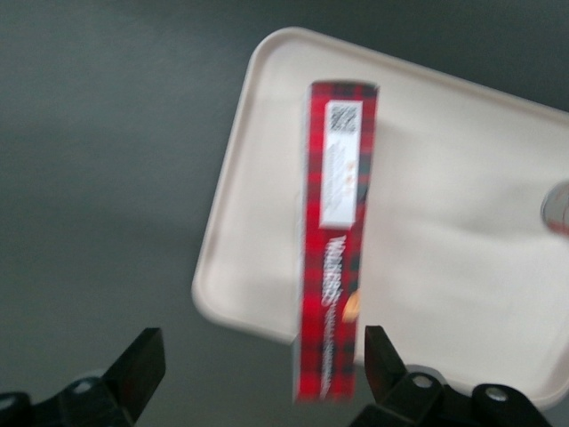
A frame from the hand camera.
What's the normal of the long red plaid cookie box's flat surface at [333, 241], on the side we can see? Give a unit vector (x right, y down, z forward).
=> (-0.02, 0.18, -0.98)
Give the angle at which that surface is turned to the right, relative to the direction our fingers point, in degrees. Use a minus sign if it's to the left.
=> -1
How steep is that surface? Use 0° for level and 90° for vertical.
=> 2°
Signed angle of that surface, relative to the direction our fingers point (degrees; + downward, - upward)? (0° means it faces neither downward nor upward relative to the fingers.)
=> 1
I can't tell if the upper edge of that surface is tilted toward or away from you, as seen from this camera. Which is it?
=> toward
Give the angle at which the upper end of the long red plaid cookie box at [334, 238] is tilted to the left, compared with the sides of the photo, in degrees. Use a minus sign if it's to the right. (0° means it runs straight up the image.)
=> -4
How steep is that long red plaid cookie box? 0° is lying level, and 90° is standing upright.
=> 1°
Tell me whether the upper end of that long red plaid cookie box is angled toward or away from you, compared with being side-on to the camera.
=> toward
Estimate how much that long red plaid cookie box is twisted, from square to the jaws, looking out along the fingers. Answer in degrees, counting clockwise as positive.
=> 3
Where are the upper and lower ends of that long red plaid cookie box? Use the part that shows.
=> [345, 81] and [321, 403]
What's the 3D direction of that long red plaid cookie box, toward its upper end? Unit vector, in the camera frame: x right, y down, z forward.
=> (0.04, -0.98, -0.18)
